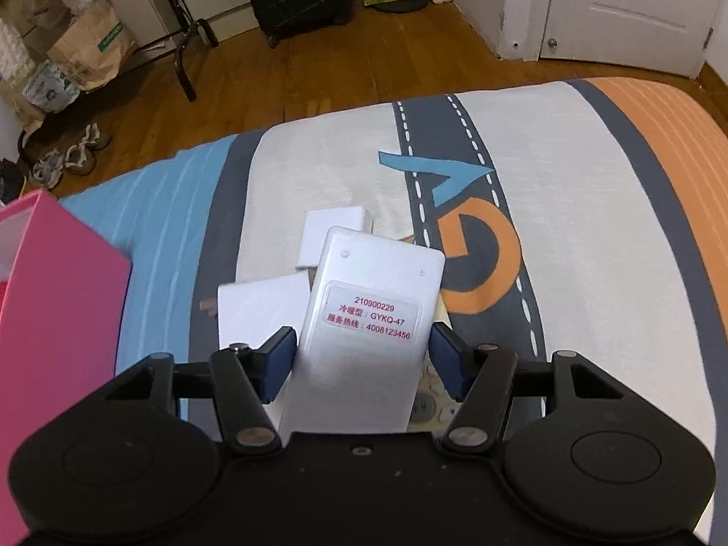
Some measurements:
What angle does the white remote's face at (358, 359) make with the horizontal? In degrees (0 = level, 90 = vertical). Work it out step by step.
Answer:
Normal (right, down, forward): (-0.03, -0.13, -0.99)
Up: (-0.17, -0.45, -0.88)
Result: 21°.
